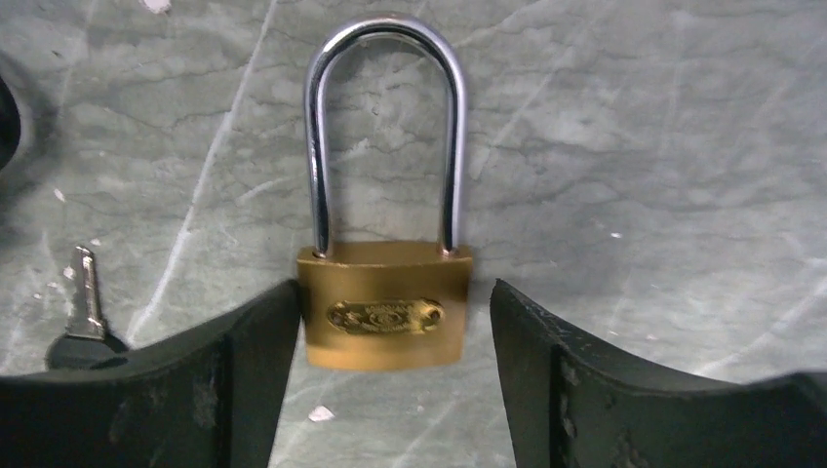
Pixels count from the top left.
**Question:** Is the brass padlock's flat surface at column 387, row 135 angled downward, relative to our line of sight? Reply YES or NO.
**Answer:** YES

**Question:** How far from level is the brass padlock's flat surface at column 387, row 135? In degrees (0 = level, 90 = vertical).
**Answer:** 0 deg

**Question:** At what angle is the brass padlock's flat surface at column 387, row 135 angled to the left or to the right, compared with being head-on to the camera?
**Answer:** 1 deg to the right

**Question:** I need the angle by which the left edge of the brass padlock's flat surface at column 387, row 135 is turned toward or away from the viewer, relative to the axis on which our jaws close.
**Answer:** 5 deg toward the viewer

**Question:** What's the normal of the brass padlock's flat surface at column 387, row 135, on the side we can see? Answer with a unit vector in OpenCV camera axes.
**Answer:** x=0.08, y=0.45, z=-0.89

